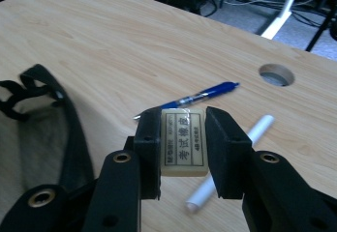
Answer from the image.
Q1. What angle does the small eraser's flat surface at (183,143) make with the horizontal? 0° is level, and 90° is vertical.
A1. 6°

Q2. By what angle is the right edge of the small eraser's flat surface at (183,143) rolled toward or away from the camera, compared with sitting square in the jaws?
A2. 0°

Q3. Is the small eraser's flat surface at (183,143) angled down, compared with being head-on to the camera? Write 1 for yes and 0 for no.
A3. 0

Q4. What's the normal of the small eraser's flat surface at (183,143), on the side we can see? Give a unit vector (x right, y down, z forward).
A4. (0.03, -0.53, -0.84)

